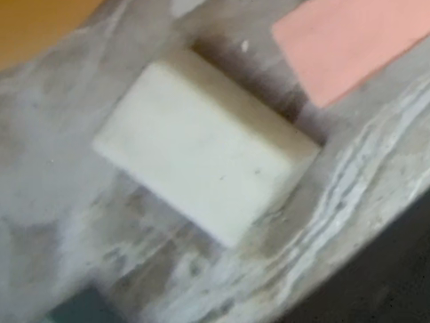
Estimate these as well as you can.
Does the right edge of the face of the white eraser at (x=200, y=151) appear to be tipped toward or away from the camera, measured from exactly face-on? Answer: toward
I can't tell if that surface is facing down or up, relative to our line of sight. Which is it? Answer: down
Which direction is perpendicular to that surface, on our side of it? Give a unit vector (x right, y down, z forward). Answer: x=-0.62, y=0.32, z=-0.72
